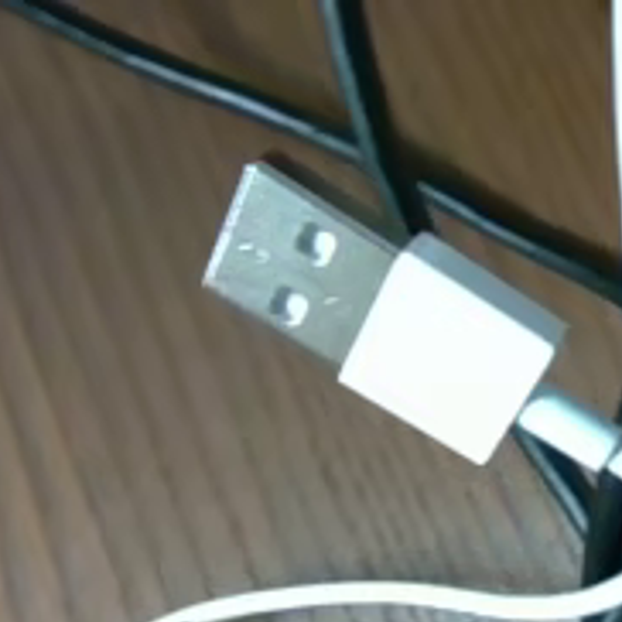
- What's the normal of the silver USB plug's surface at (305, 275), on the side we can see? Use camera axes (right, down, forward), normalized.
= x=-0.18, y=0.37, z=-0.91
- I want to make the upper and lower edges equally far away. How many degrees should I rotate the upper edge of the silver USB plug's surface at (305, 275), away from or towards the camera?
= turn it away from the camera by 21 degrees
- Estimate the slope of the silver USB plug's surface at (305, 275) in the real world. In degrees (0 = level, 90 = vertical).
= 44 degrees
